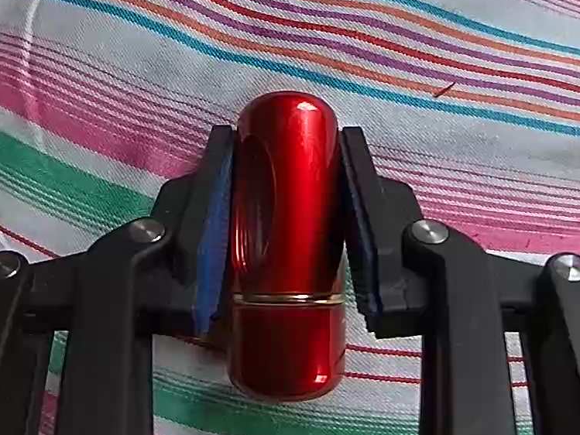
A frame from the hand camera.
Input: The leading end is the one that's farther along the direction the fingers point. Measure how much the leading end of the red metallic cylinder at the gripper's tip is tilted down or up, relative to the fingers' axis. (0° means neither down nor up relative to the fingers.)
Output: 45 degrees up.
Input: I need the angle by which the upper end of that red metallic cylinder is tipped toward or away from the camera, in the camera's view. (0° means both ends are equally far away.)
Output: 2 degrees away from the camera.
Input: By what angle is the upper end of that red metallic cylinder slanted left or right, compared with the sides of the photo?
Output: 0 degrees.
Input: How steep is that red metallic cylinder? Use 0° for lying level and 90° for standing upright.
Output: 1 degree.
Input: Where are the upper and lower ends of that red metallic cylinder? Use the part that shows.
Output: (287, 91) and (285, 400)
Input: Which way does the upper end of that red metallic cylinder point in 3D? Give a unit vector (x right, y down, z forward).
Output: (0.00, -0.99, 0.10)
